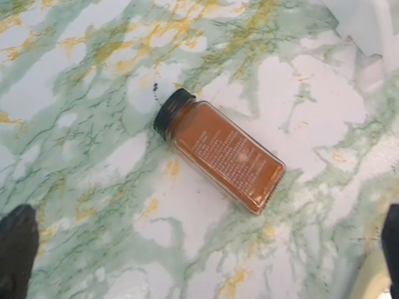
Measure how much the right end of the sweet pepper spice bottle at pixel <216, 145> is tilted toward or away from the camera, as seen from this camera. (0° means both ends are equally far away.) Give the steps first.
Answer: Ends: right <271, 194>; left <166, 100>
Axis, left to right (right, down, forward): (0.76, 0.63, -0.18)
Result: toward by 9°
